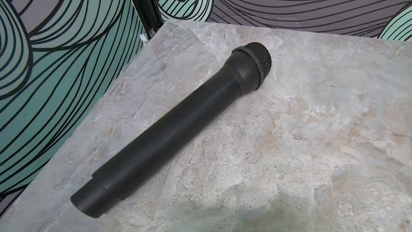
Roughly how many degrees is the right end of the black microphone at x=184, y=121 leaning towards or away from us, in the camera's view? 20° away from us.
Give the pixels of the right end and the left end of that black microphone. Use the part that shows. x=266, y=49 and x=81, y=211
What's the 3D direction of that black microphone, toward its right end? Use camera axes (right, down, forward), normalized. x=0.70, y=-0.62, z=0.35
